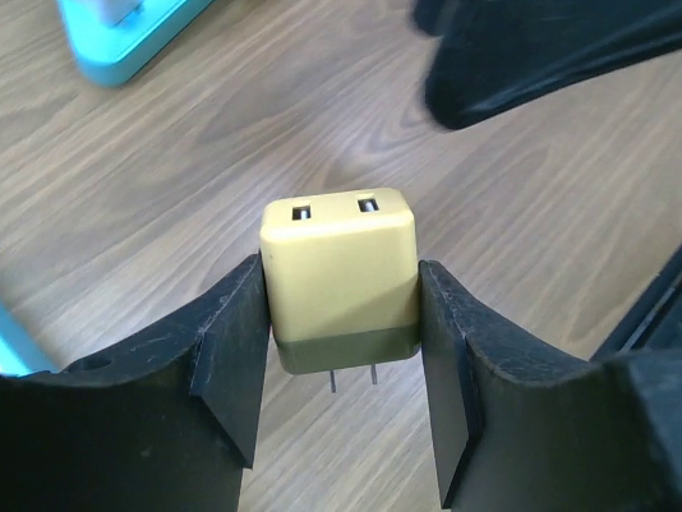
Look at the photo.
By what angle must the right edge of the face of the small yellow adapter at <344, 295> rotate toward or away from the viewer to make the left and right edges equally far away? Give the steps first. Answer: Normal (right, down, forward): (0.09, 0.38, -0.92)
Result: Turn it 6 degrees toward the viewer.
